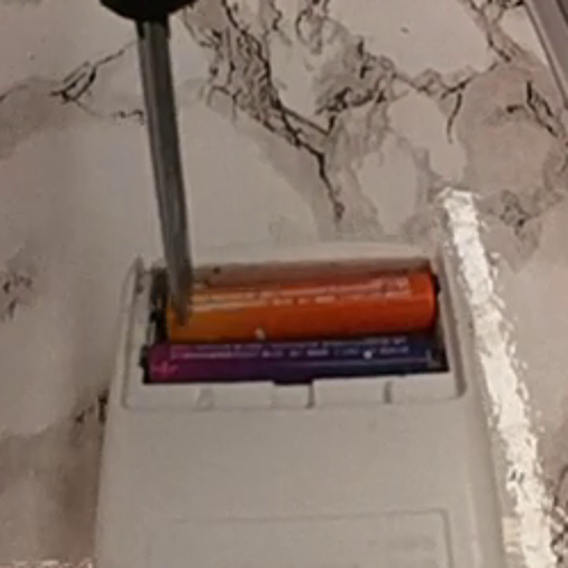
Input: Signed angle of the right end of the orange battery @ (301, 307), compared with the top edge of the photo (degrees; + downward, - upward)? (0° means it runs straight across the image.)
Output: -4
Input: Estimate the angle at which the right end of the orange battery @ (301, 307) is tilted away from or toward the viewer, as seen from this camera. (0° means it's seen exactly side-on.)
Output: Away from the viewer by 1 degree.
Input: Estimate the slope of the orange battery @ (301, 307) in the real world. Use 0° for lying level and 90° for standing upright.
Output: 0 degrees.
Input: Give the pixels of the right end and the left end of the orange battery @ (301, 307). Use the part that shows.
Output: (435, 298) and (166, 315)
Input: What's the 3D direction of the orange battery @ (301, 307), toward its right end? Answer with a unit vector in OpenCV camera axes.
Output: (1.00, -0.06, 0.00)
